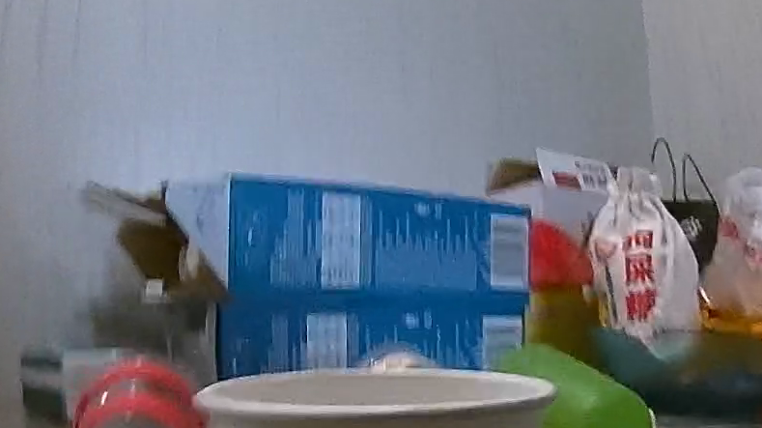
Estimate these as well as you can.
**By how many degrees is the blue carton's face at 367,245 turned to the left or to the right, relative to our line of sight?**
right by 29 deg

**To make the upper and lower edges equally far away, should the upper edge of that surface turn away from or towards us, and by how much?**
turn it towards us by 4 deg

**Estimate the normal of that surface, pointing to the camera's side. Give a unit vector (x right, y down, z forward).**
(0.50, -0.10, -0.86)

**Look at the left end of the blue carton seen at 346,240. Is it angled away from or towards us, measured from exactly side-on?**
towards

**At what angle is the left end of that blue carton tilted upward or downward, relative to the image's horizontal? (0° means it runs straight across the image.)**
up by 4 deg

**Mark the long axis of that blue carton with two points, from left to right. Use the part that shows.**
161,232 and 531,257

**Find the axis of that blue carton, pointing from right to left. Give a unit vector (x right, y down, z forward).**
(-0.87, -0.09, -0.48)

